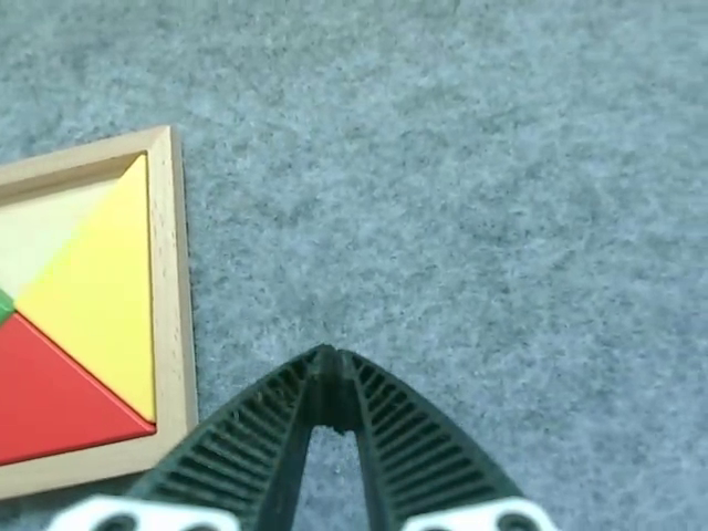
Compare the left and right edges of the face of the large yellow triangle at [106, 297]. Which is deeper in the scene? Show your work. Normal (right, down, forward): [-0.15, -0.34, -0.93]
Result: Left.
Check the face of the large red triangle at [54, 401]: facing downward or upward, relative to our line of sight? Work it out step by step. Normal (right, down, forward): [-0.16, -0.33, -0.93]
Result: Up.
